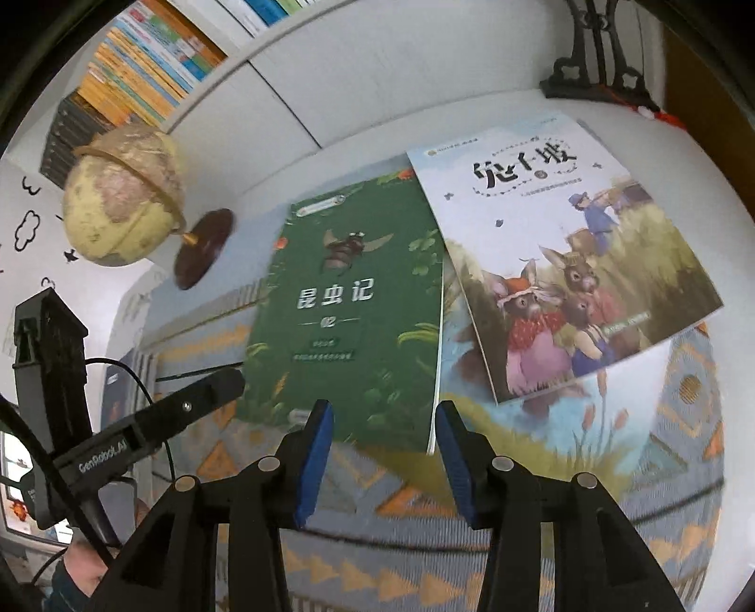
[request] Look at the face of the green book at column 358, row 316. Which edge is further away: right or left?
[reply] Left
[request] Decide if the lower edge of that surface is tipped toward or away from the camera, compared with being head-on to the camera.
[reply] Toward
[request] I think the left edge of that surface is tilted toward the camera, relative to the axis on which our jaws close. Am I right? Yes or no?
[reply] No
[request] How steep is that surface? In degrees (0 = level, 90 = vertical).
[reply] 1 degree
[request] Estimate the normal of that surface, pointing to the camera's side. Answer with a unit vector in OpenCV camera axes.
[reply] [-0.44, -0.41, -0.80]
